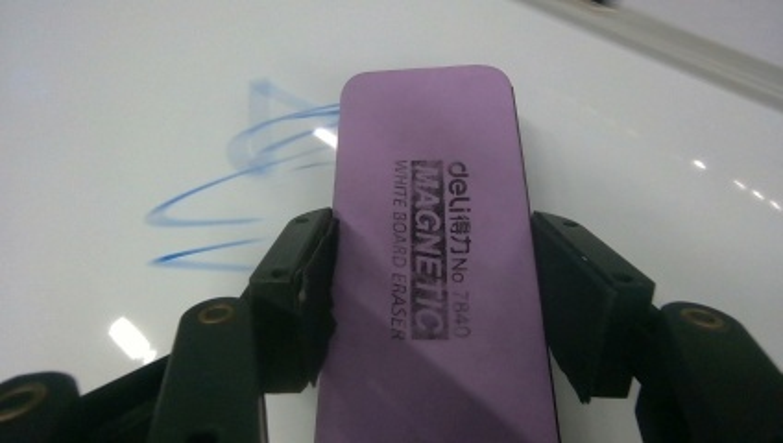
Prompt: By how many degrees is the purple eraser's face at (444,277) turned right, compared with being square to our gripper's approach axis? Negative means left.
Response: -7

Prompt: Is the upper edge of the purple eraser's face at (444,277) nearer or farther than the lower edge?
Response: farther

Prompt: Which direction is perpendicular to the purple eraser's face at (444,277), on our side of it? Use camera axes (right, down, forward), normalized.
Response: (-0.08, -0.33, -0.94)

